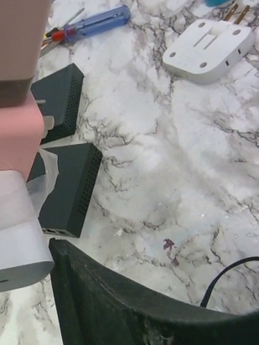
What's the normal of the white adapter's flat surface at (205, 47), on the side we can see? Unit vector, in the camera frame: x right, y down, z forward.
(-0.42, -0.47, -0.78)
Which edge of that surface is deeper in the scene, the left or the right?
the left edge
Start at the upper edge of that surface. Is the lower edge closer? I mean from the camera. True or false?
true
